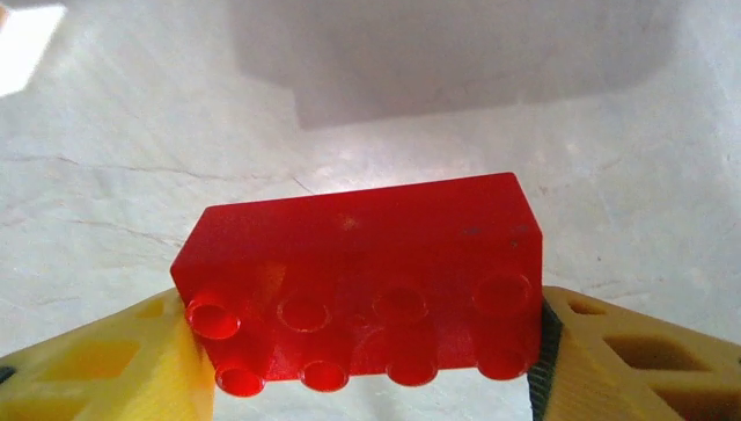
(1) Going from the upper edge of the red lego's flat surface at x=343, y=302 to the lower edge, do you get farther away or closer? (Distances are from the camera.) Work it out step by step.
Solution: Normal (right, down, forward): (-0.02, 0.49, -0.87)
Result: farther away
